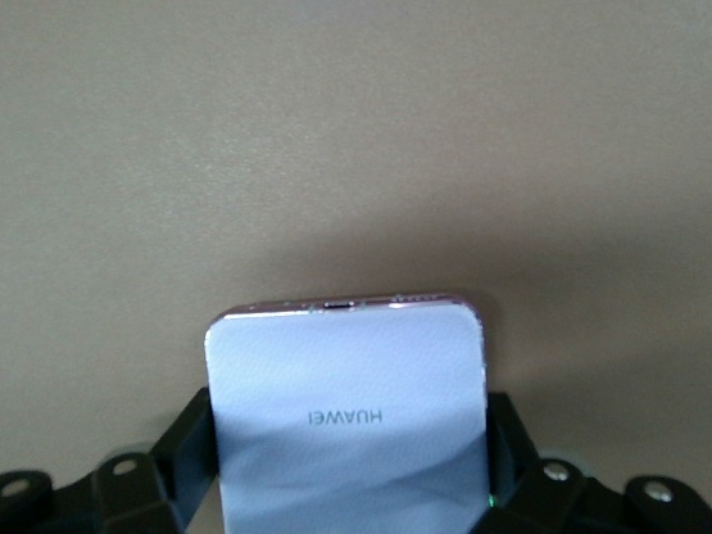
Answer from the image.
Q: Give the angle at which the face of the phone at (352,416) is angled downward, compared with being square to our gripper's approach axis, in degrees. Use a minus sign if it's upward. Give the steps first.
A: Normal (right, down, forward): (-0.10, 0.10, -0.99)
Fingers: (0.06, -0.19, 0.98)
Result: -6
